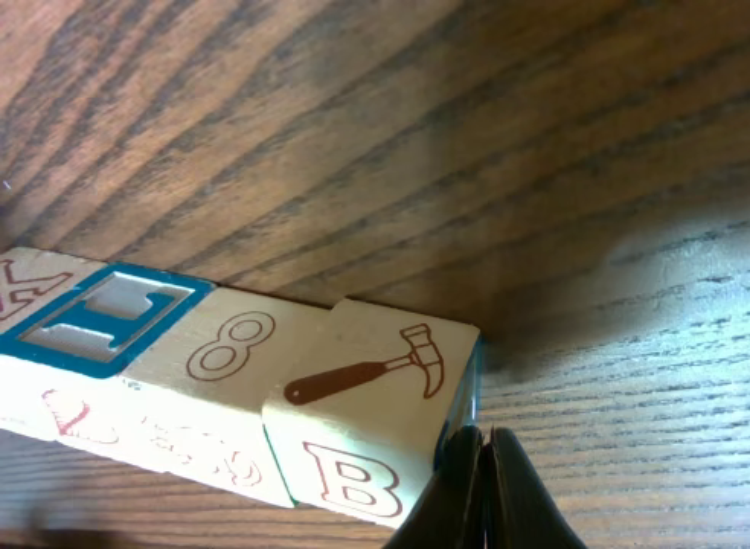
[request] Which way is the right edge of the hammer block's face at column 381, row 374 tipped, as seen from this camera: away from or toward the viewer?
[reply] toward the viewer
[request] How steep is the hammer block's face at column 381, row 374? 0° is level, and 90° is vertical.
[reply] 90 deg
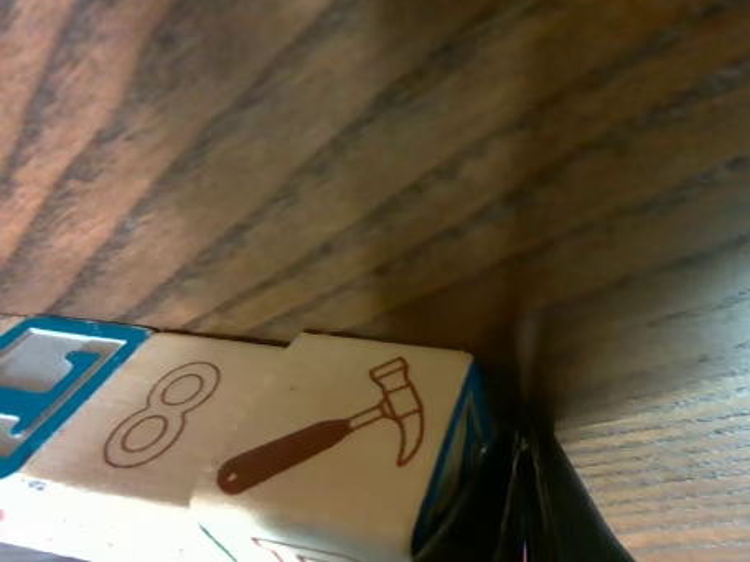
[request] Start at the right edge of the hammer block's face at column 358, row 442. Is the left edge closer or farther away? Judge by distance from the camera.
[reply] farther away
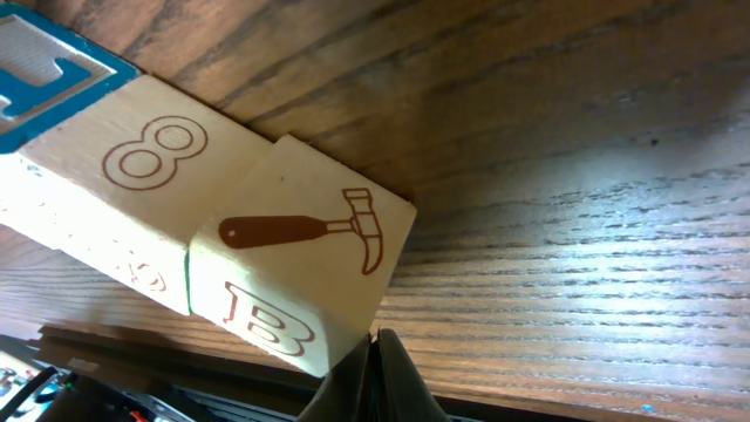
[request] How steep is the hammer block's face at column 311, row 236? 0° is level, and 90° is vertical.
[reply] 82 deg
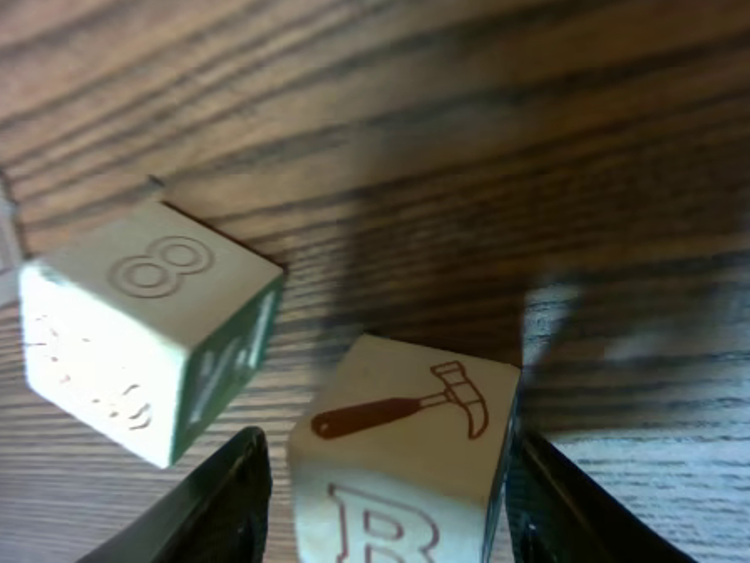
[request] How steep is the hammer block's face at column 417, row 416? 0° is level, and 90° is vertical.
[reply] 89 deg
